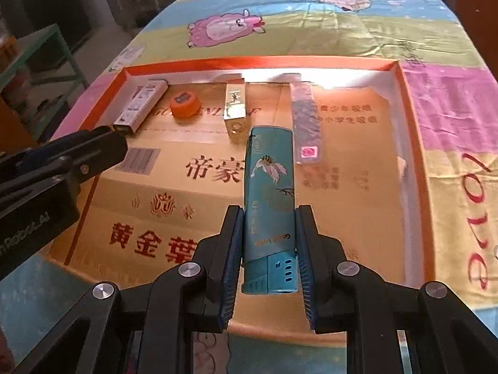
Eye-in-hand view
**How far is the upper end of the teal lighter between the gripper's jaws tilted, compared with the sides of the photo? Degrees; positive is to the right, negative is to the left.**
-1

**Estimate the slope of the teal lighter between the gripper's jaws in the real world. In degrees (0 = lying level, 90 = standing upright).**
8°

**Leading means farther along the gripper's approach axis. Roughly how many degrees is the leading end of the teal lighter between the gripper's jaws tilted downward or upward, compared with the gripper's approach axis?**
41° up

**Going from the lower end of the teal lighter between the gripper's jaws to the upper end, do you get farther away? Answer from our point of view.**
yes

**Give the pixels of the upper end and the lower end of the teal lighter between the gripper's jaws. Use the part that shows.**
(x=268, y=126) and (x=271, y=294)

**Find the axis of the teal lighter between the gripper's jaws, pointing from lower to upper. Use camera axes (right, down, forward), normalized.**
x=0.02, y=-0.91, z=0.42

